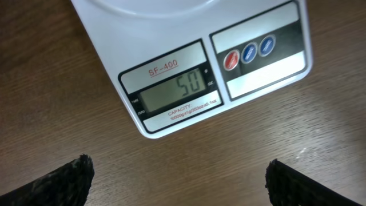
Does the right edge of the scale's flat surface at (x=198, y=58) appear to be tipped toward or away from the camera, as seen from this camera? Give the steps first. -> Normal (right, down, forward): [0.09, 0.31, -0.95]
Result: away
